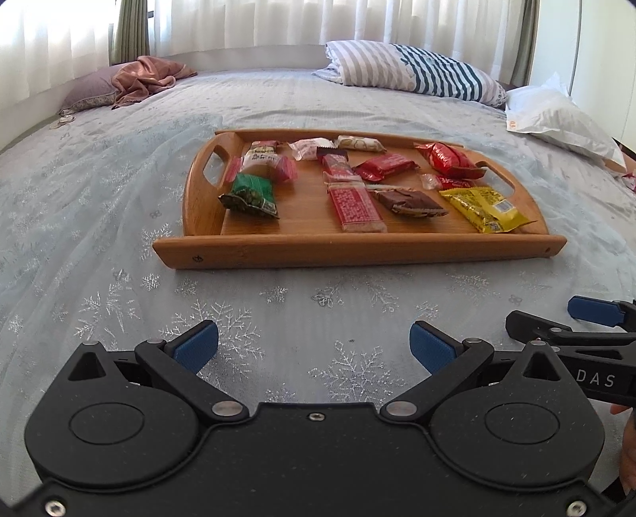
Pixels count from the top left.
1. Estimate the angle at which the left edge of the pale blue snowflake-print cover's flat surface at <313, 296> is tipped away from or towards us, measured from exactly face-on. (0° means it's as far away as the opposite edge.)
5 degrees towards
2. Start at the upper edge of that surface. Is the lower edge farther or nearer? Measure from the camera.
Nearer
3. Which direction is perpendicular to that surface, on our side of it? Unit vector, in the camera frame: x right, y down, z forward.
x=0.07, y=-0.74, z=-0.67
